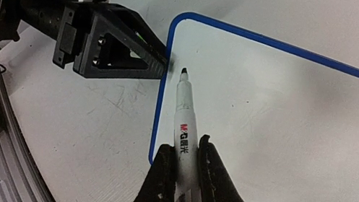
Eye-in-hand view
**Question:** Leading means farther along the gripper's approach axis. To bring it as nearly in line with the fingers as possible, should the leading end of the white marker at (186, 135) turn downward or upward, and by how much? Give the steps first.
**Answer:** Ends: upper (183, 68); lower (188, 201)
Axis, lower to upper (right, down, forward): x=-0.01, y=-0.68, z=0.73
Fingers: x=0.02, y=-0.68, z=0.73
Result: 0°.

